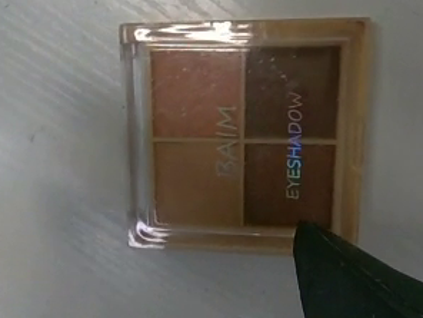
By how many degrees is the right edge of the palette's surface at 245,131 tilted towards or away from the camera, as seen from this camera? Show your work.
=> Normal (right, down, forward): (-0.13, 0.23, -0.96)
Result: 4 deg towards the camera.
